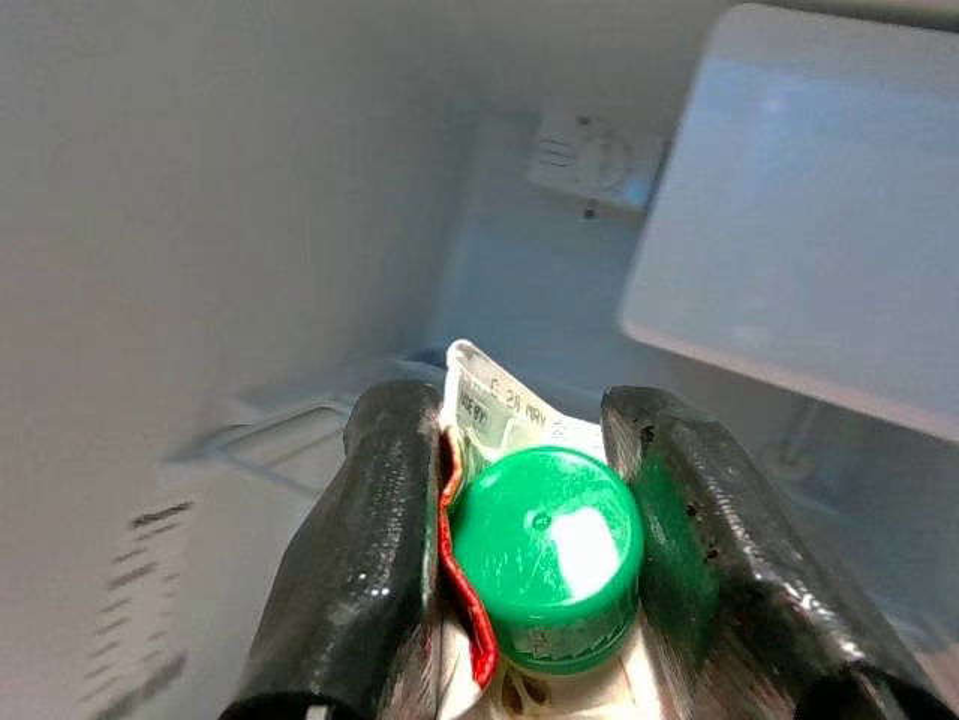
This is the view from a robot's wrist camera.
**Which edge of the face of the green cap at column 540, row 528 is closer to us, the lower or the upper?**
lower

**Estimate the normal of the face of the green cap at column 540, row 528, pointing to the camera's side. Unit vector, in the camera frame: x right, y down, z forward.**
x=-0.11, y=-0.70, z=-0.71

